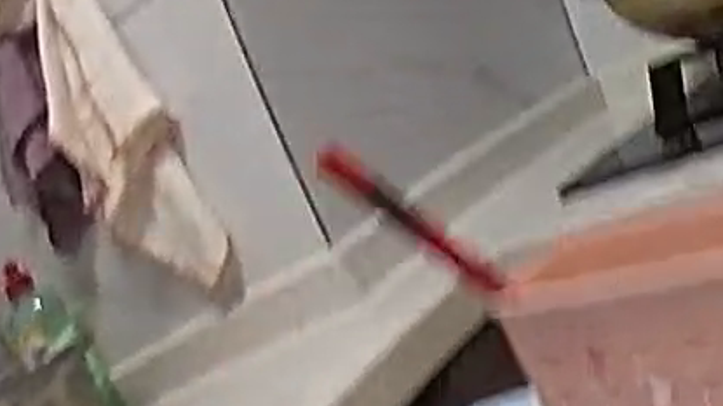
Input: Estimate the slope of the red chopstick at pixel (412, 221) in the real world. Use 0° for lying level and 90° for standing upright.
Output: 65 deg.
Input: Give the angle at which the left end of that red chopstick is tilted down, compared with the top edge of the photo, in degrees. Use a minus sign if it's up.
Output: -38
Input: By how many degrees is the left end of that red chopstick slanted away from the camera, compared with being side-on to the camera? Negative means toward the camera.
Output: -5
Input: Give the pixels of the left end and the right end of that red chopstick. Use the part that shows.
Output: (321, 150) and (505, 293)
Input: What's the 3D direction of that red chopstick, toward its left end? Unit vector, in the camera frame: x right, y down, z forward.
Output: x=-0.79, y=-0.62, z=-0.04
